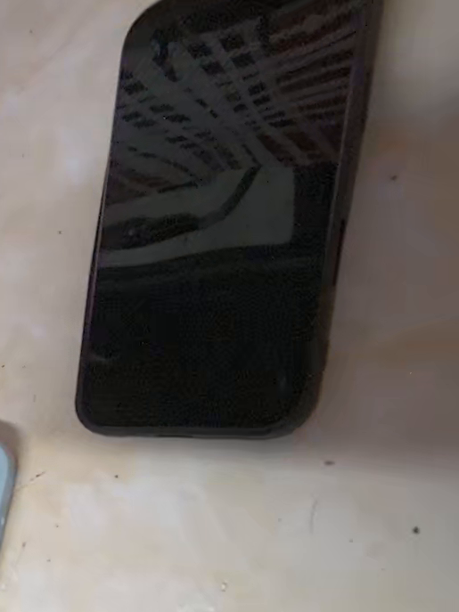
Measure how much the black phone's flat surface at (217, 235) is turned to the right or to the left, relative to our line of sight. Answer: To the left by 22 degrees
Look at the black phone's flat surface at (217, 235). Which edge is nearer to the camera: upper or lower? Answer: The lower edge
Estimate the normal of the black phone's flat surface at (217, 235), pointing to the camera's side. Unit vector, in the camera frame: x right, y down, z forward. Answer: x=-0.33, y=-0.26, z=-0.91
